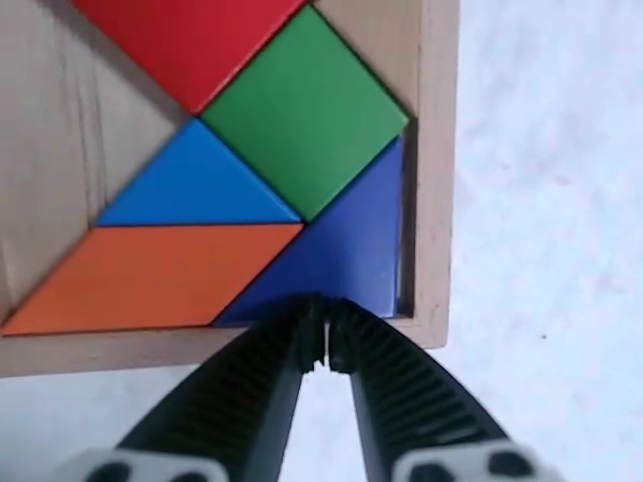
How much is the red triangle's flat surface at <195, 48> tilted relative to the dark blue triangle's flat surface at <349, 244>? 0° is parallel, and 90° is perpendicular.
1 deg

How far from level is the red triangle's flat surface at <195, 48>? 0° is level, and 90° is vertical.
9 deg

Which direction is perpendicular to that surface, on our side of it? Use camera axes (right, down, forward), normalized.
x=0.09, y=0.27, z=-0.96

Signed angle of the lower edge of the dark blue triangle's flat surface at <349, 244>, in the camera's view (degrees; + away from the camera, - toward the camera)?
16

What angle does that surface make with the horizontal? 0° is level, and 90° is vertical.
9 deg

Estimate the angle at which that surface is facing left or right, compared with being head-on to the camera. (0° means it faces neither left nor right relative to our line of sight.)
7 deg right

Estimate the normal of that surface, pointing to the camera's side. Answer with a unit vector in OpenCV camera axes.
x=0.07, y=0.27, z=-0.96

